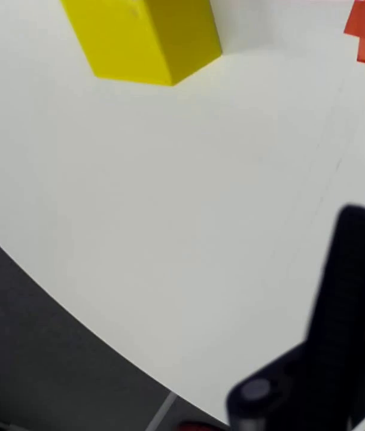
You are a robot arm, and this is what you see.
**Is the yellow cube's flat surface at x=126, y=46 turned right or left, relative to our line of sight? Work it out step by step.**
Normal (right, down, forward): (-0.53, 0.62, -0.58)
Result: left

